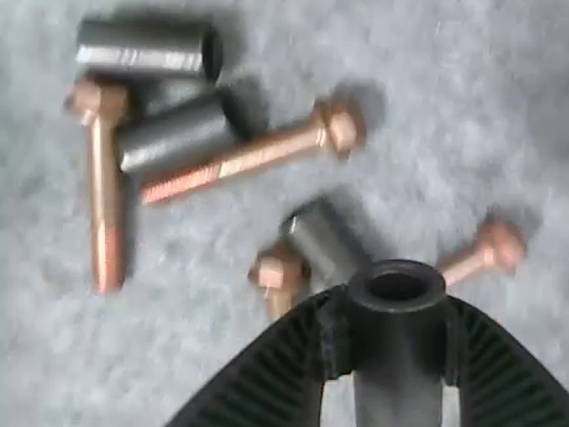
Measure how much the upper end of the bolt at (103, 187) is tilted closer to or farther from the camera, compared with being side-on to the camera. 29° closer
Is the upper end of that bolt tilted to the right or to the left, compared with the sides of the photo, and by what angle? 4° left
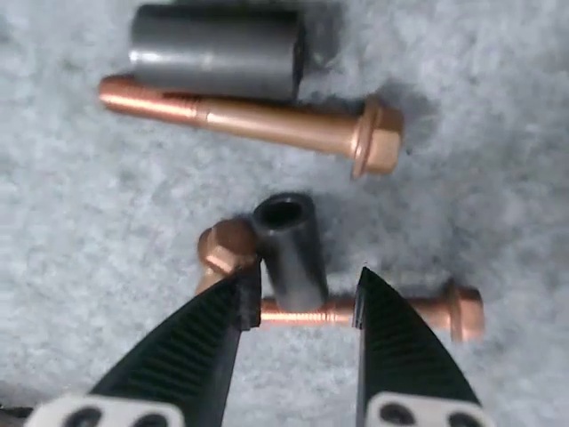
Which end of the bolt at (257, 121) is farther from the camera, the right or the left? left
